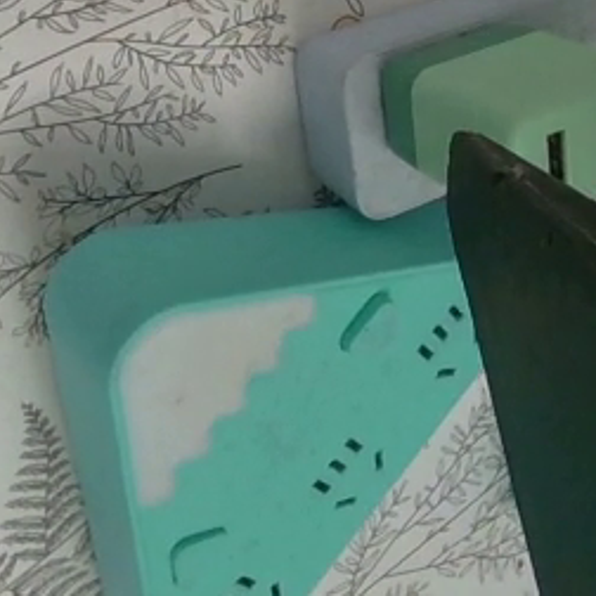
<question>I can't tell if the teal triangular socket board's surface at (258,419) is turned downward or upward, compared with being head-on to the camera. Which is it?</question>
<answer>down</answer>
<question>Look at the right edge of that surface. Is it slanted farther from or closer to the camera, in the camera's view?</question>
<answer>farther</answer>
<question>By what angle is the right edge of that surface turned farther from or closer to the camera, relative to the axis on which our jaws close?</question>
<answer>farther by 33°</answer>
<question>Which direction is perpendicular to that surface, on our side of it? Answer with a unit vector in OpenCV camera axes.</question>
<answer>(0.60, 0.51, -0.62)</answer>
